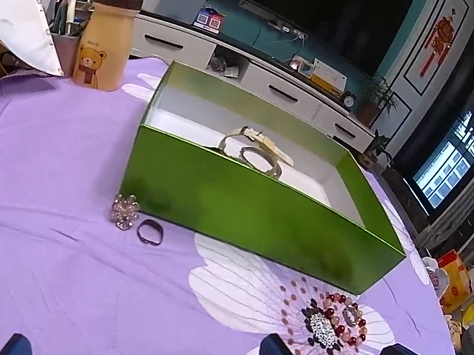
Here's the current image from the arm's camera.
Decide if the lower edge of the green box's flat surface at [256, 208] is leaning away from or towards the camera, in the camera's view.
Away

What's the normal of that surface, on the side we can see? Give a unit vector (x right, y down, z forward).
(0.05, 0.56, -0.83)

